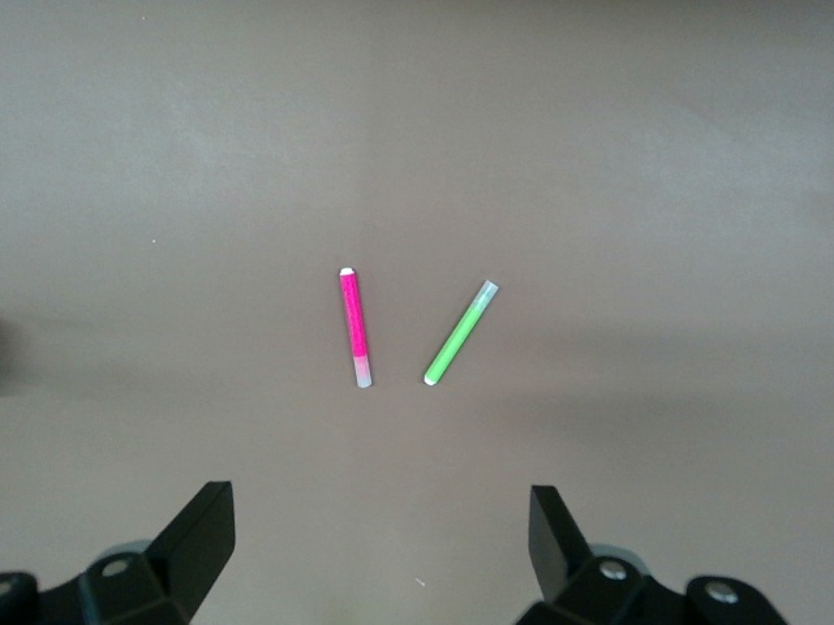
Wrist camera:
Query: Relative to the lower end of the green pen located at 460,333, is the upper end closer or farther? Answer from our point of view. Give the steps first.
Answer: Ends: upper 493,282; lower 427,384
Axis, lower to upper (right, down, forward): [0.52, -0.84, -0.16]
Result: closer
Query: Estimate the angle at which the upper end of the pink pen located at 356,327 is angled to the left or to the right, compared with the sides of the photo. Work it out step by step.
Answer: Ends: upper 347,267; lower 364,387
Result: 8 degrees to the left
